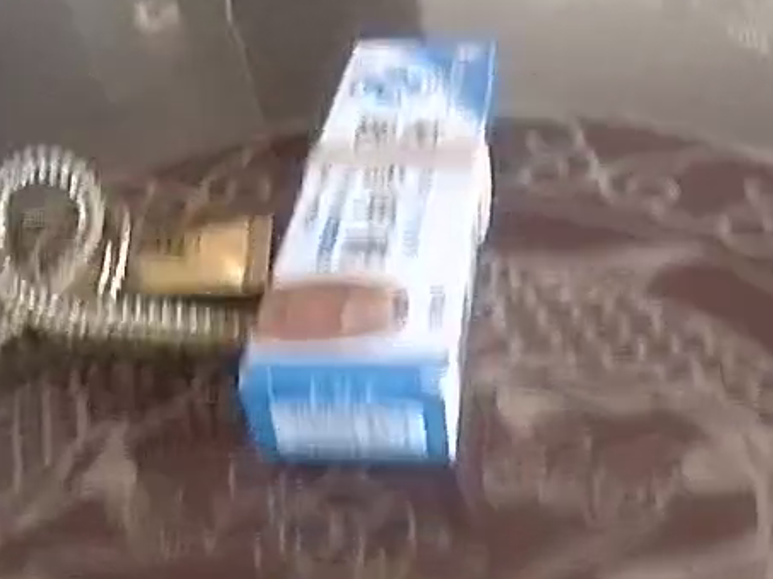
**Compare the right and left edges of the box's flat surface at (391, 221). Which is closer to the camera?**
right

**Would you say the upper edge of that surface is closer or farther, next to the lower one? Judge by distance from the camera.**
farther

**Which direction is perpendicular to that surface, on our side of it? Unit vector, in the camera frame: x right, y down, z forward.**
x=-0.10, y=-0.78, z=-0.62

